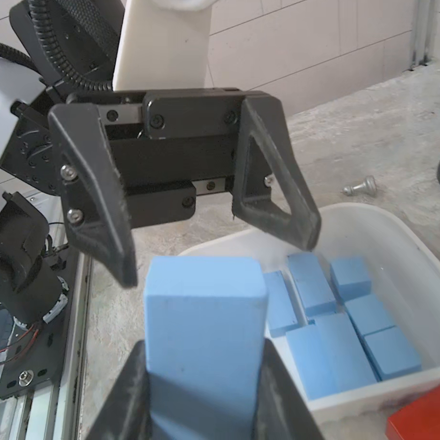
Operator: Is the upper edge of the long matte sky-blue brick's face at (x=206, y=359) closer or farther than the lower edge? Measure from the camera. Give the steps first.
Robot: Normal (right, down, forward): [0.04, 0.43, -0.90]
Result: Closer.
